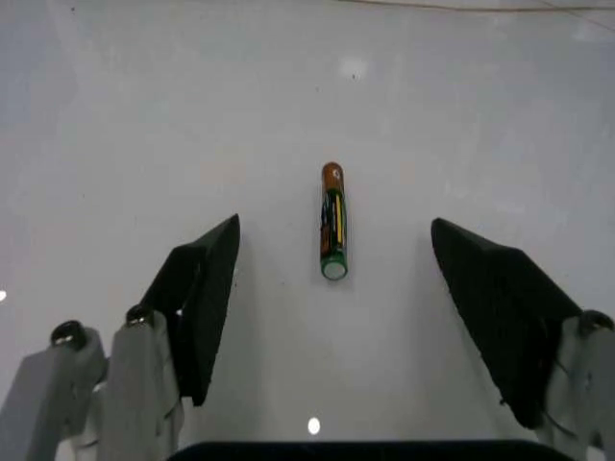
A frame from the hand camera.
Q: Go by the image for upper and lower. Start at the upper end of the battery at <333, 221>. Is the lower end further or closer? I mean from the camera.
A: closer
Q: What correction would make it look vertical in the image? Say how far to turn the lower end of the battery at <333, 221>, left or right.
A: turn it 1° left
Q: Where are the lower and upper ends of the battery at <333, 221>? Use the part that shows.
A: <334, 279> and <332, 162>
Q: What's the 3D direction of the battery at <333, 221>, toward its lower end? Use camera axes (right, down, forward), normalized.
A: [-0.04, 0.78, -0.63]
